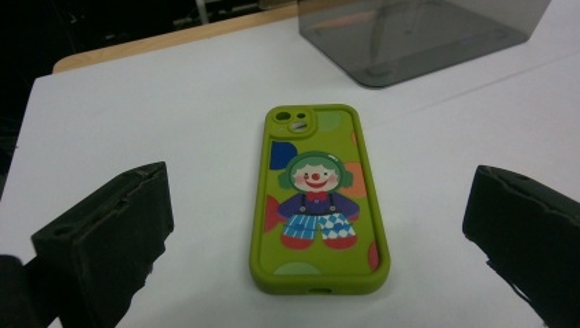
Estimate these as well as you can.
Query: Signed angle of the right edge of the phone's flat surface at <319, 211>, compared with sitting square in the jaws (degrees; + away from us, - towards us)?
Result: -3
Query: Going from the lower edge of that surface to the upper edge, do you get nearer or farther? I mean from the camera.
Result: farther
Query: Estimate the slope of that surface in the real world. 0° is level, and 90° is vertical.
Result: 0°
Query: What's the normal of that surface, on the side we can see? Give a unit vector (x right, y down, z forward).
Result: x=-0.05, y=-0.68, z=-0.73
